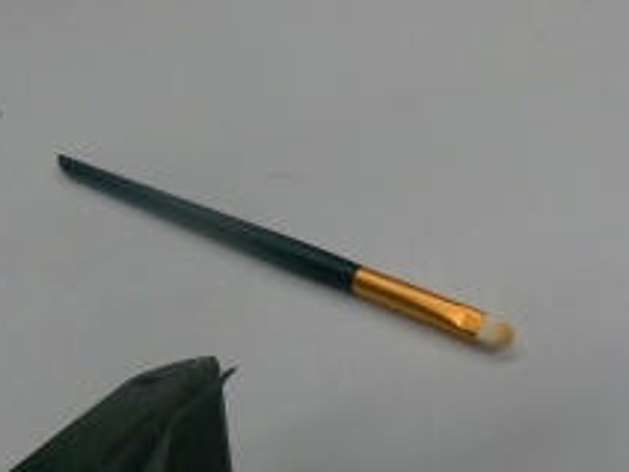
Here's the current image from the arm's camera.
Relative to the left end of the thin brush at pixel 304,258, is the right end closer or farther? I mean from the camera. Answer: Closer
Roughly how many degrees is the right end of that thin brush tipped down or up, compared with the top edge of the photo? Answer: Down by 22 degrees
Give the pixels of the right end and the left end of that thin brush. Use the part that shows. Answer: 512,341 and 57,161
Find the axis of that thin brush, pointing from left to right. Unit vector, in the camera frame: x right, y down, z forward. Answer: x=0.81, y=0.30, z=-0.51
